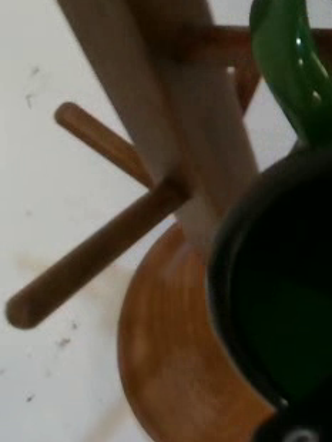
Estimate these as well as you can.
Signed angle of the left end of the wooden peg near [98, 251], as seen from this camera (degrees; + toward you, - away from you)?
35
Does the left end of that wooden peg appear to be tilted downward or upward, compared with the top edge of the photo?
Down
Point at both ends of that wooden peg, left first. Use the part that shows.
[10, 323] and [179, 185]
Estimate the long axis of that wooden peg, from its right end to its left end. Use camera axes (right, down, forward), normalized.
[-0.59, 0.52, -0.62]
